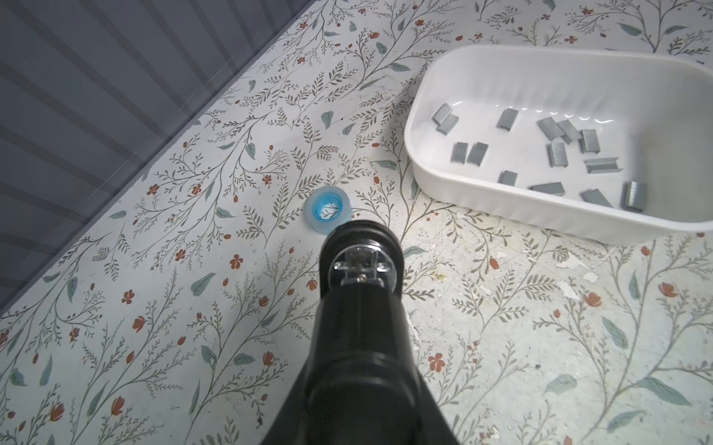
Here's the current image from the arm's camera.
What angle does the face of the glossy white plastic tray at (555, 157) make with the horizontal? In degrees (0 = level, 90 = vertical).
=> 1 degree
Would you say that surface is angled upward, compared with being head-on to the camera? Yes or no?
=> yes
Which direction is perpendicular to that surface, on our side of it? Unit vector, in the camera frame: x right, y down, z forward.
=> x=-0.19, y=-0.40, z=-0.90
